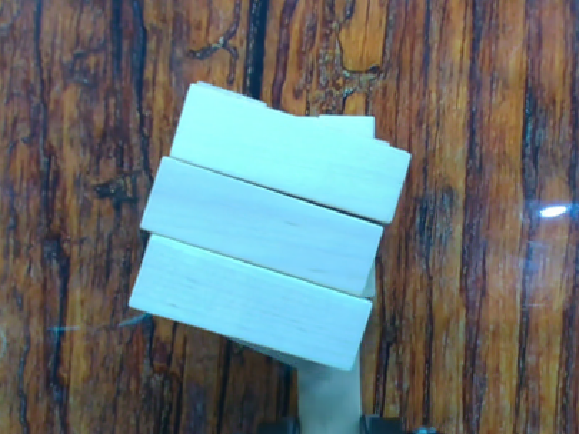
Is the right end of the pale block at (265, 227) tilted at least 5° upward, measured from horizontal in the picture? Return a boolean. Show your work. Ends: right (373, 261); left (151, 192)
Result: False
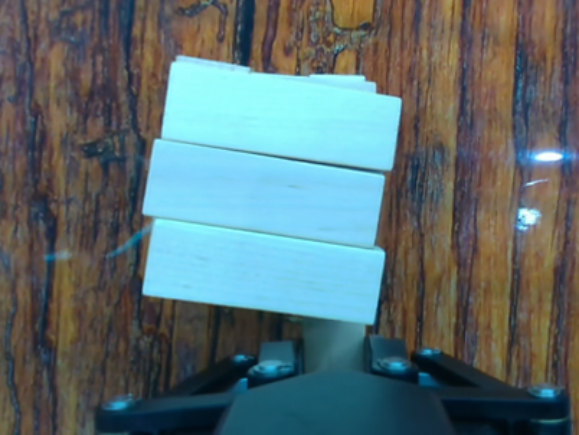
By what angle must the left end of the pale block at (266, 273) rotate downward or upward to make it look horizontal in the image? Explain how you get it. Ends: left (147, 258); right (380, 288)
Result: Turn it 7° downward
